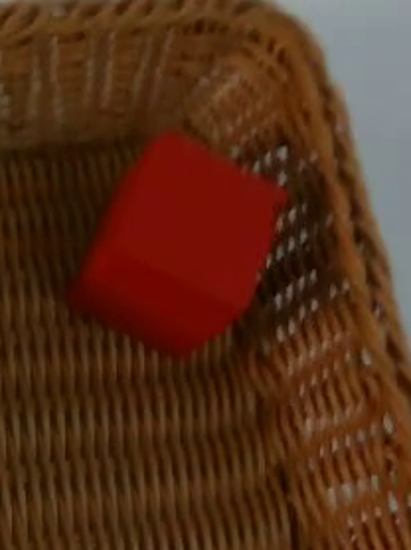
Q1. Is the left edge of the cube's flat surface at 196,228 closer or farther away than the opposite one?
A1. closer

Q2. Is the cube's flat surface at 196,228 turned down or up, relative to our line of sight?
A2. up

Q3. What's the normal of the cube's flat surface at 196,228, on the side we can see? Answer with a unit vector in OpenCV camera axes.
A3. [0.37, -0.37, -0.85]

